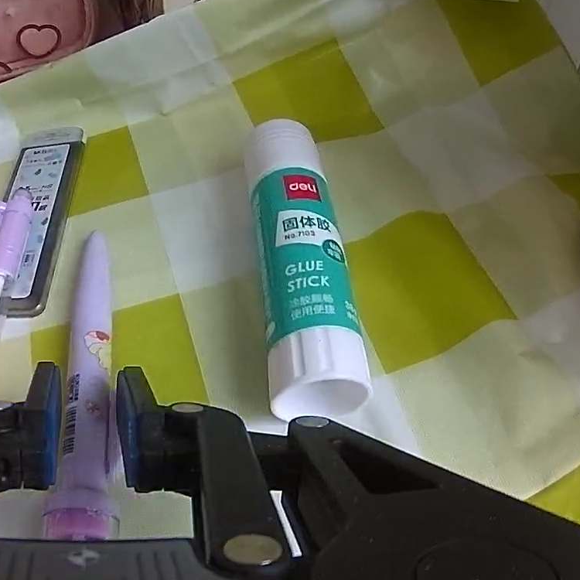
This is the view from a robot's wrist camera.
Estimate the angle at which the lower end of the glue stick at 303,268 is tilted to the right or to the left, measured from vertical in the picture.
9° to the right.

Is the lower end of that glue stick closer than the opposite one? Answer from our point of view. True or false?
True.

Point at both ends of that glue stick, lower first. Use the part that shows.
321,418 and 275,119

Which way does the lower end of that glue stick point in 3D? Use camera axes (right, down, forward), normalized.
[0.10, 0.79, -0.60]

